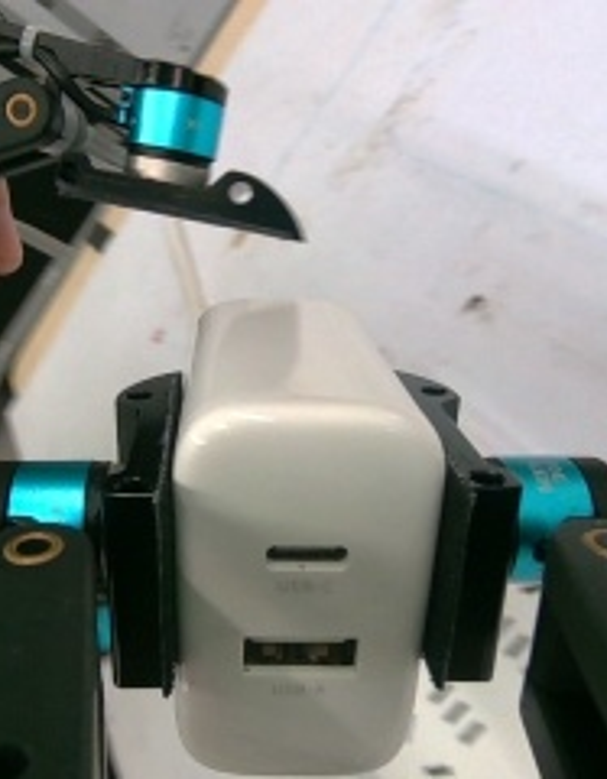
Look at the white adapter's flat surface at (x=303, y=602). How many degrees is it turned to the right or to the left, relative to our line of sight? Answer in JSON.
{"direction": "right", "degrees": 7}
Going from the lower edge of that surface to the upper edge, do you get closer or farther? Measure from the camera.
closer
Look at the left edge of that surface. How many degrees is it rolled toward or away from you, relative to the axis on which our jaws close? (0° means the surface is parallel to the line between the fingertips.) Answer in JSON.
{"direction": "away", "degrees": 1}
